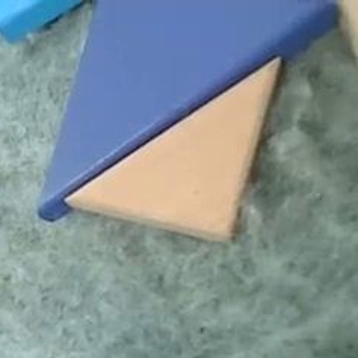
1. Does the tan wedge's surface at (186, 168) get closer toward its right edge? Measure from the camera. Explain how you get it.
Normal (right, down, forward): (-0.23, -0.25, -0.94)
Result: Yes.
